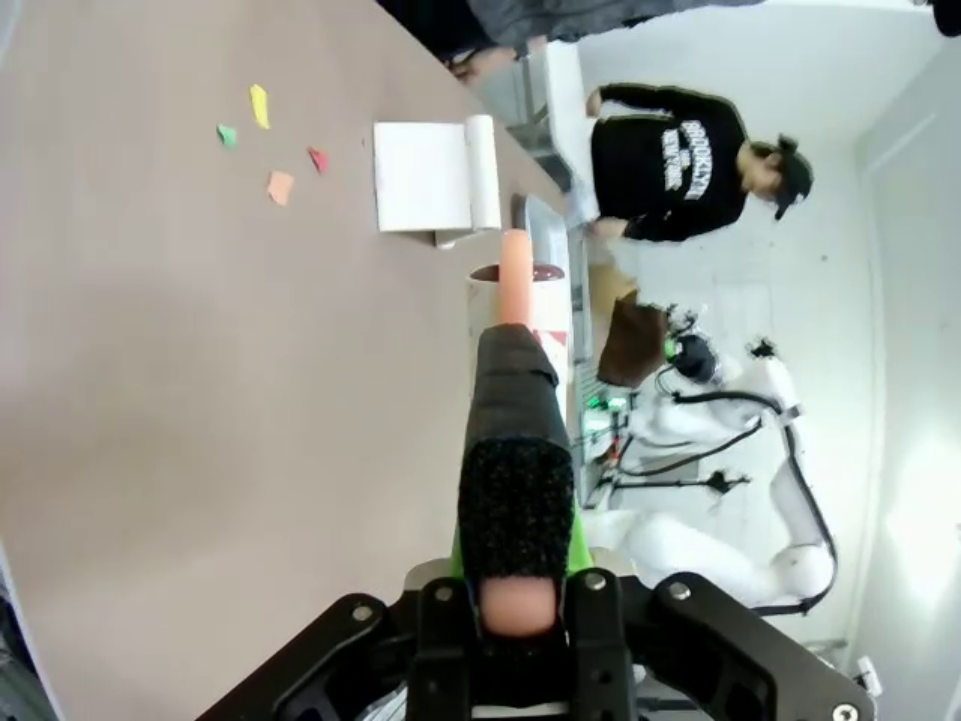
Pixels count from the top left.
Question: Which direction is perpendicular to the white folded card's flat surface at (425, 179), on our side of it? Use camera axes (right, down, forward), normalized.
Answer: x=0.24, y=0.05, z=-0.97

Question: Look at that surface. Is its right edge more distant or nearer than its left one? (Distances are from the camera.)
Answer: more distant

